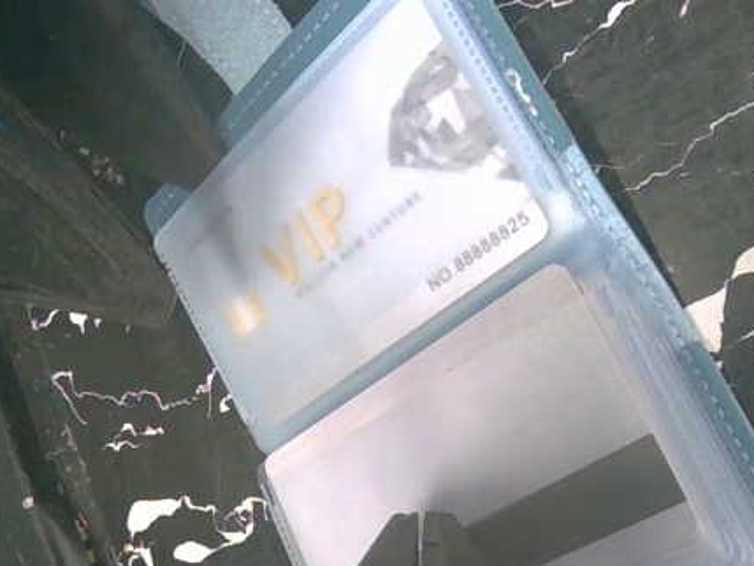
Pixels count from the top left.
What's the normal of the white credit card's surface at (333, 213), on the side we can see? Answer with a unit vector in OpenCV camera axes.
(-0.56, 0.02, -0.83)
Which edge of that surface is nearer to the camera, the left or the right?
Right.
